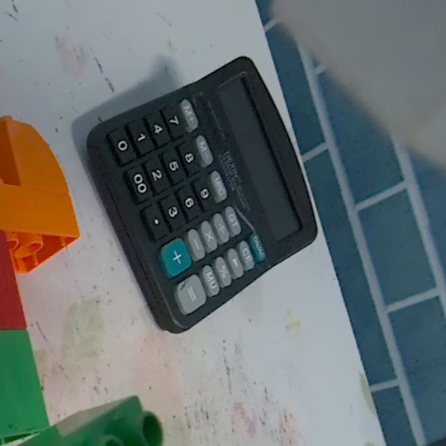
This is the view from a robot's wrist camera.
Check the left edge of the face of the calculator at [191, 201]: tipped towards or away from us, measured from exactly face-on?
Towards us.
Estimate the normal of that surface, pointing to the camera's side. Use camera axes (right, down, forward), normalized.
(0.79, -0.36, -0.49)
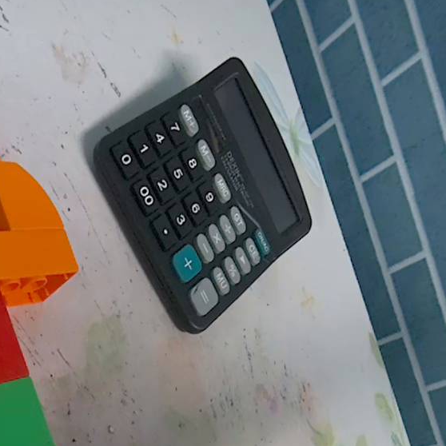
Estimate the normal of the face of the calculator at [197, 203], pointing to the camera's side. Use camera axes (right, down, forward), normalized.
(0.70, -0.39, -0.60)
